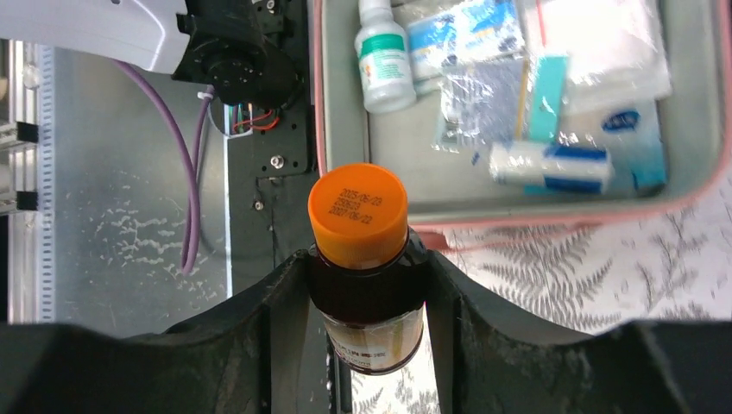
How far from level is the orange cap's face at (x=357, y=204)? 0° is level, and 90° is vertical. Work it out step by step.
Normal (right, down, forward): (-0.06, -0.59, -0.81)
Up: (-0.39, -0.04, -0.92)
Result: 38°
